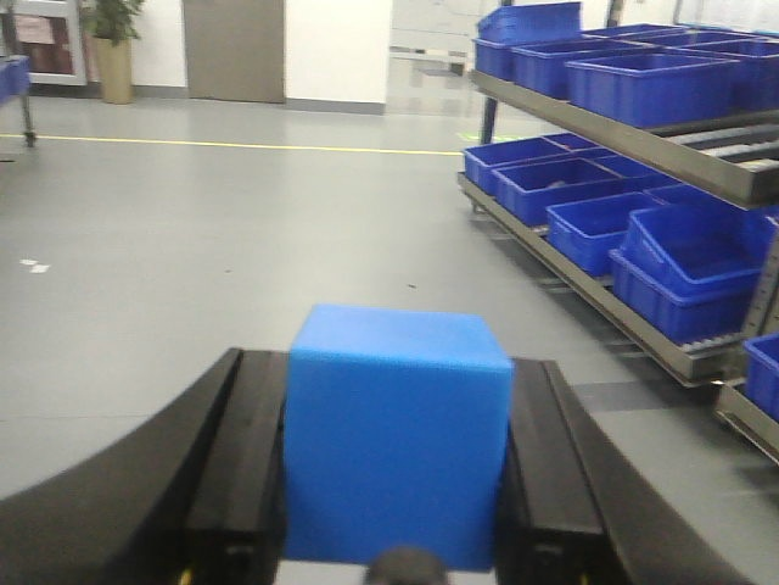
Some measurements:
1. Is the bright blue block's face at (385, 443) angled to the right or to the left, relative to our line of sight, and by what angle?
to the left by 3 degrees
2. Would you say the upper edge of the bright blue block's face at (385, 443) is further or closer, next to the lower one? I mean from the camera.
closer
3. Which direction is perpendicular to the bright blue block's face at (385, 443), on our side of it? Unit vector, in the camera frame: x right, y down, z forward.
x=-0.03, y=0.38, z=-0.93
